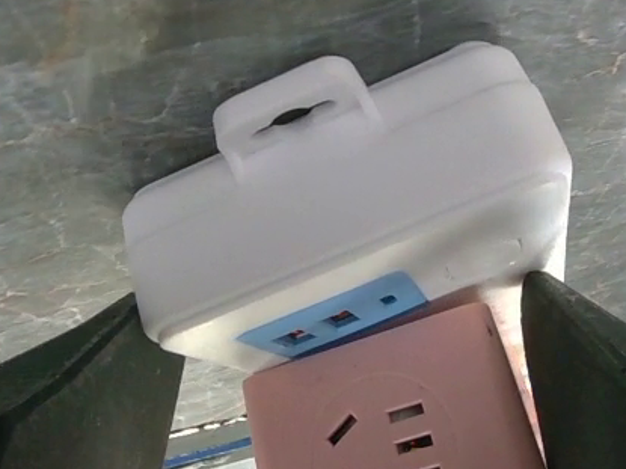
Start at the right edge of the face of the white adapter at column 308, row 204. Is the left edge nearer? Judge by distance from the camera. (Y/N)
N

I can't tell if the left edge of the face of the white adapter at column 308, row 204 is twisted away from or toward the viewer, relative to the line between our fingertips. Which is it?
away from the viewer

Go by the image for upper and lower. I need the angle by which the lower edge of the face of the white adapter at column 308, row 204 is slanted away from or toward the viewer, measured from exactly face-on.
toward the viewer by 11°

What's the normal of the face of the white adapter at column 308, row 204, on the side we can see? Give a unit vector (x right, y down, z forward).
(-0.30, -0.13, -0.95)

